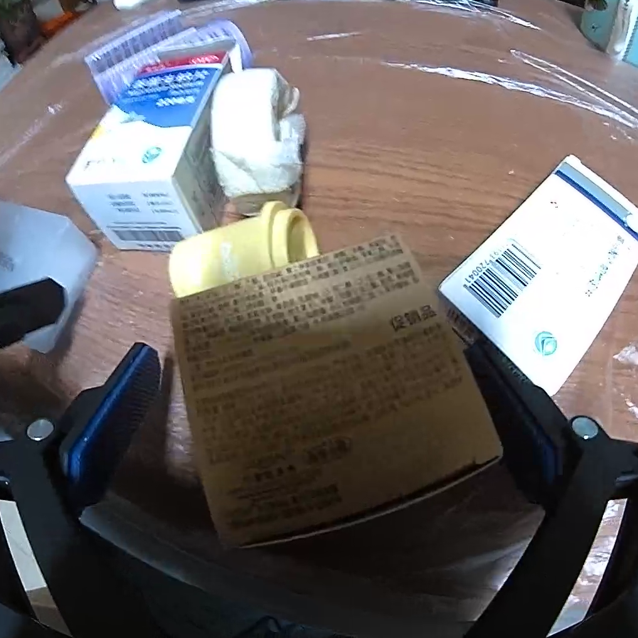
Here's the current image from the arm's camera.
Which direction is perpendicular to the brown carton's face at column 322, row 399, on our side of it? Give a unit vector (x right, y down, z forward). (-0.06, -0.37, -0.93)
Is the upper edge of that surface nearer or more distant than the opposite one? more distant
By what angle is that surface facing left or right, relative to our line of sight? 3 deg left
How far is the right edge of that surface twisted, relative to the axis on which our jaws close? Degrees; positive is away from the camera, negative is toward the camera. -4
